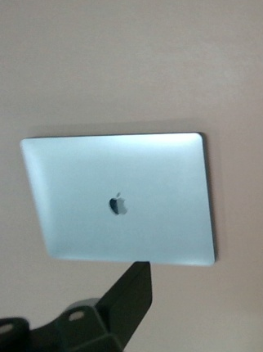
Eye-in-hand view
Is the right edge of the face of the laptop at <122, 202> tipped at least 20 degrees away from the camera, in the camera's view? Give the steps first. Normal (right, down, forward): [-0.51, 0.29, -0.81]
Result: nope
